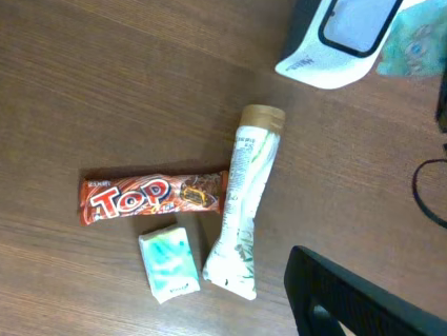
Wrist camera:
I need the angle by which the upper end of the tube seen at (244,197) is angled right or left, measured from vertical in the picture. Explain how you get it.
Ends: upper (265,105); lower (223,291)
Result: 13° right
